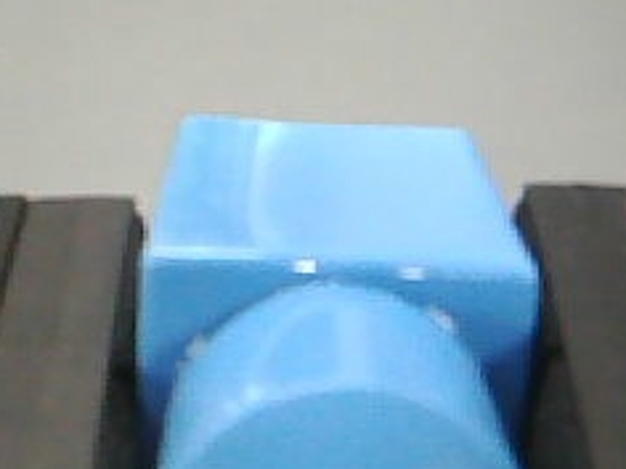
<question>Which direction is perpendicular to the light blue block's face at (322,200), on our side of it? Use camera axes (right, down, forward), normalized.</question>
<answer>(0.11, -0.81, -0.58)</answer>
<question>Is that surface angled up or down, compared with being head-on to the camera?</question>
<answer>up</answer>
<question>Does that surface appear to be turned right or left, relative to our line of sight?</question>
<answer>right</answer>
